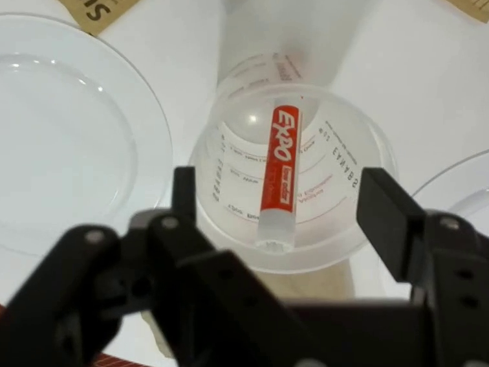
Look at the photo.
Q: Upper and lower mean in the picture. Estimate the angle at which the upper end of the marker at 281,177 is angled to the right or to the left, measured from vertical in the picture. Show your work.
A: Ends: upper 287,105; lower 275,251
Result: to the right by 5°
